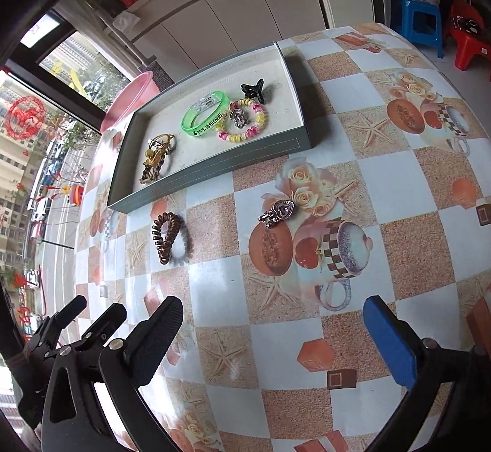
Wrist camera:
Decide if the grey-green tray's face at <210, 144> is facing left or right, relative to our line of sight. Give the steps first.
Normal (right, down, forward): (-0.42, -0.26, -0.87)
Result: left
